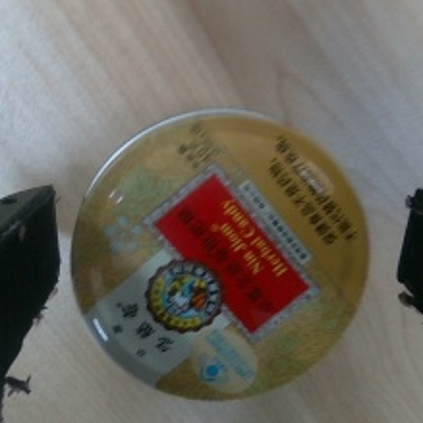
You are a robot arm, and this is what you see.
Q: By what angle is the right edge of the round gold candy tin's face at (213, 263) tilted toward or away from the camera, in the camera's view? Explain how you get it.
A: Normal (right, down, forward): [0.10, 0.24, -0.97]
Result: 6 deg away.
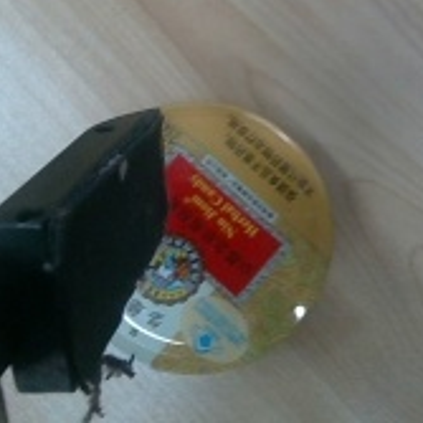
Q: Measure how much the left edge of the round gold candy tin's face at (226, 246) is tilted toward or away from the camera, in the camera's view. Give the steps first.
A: Normal (right, down, forward): [-0.10, 0.06, -0.99]
Result: 4 deg away.
